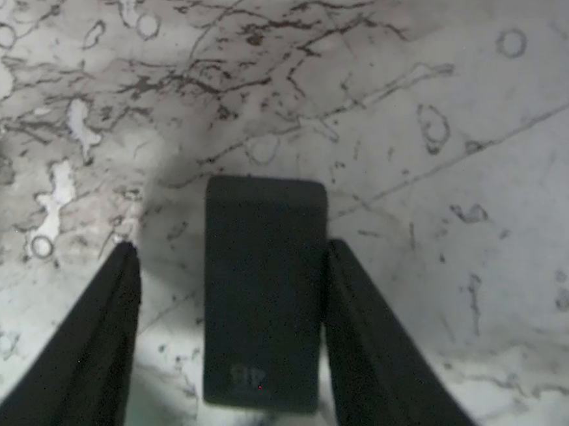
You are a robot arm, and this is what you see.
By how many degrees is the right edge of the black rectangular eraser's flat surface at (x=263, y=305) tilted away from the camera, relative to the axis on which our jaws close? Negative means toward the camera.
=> -1
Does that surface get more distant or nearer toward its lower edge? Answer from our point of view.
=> more distant
